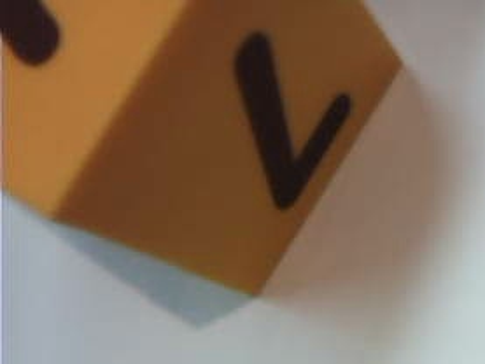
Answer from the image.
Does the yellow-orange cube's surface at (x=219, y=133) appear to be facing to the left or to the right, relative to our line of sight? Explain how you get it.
Normal (right, down, forward): (0.71, 0.45, -0.54)
Result: right
